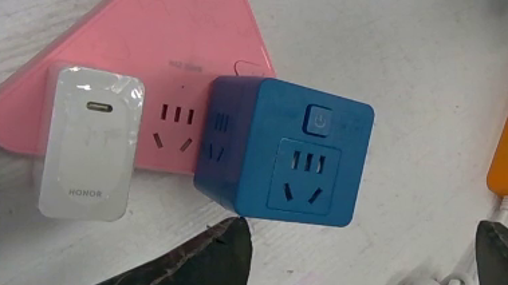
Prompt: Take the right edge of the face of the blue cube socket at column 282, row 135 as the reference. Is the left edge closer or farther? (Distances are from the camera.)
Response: closer

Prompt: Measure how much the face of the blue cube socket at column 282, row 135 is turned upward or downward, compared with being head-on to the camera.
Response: down by 6°

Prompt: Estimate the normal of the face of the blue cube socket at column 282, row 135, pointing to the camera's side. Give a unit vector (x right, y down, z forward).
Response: [0.37, 0.10, -0.92]

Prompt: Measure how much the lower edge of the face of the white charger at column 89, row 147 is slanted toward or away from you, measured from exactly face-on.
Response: away by 8°

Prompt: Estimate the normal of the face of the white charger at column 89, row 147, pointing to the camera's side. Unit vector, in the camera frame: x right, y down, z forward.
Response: [0.33, 0.13, -0.93]

